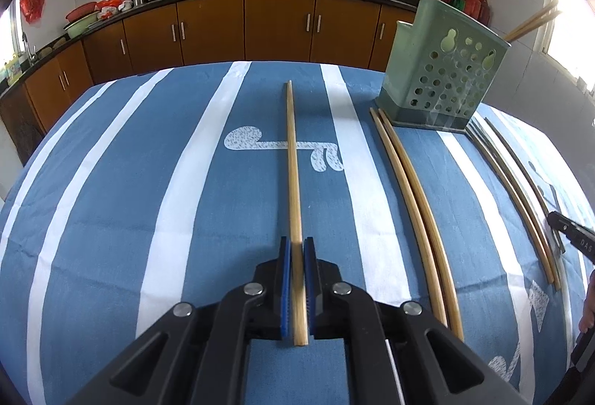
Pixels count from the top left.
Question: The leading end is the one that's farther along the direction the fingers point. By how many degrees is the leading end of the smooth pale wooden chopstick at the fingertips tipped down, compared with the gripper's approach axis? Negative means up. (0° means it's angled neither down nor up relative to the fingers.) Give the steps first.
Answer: Ends: upper (289, 80); lower (301, 346)
Axis, lower to upper (right, down, forward): [-0.04, -0.82, 0.57]
Fingers: [-0.01, -0.32, 0.95]
Result: -36

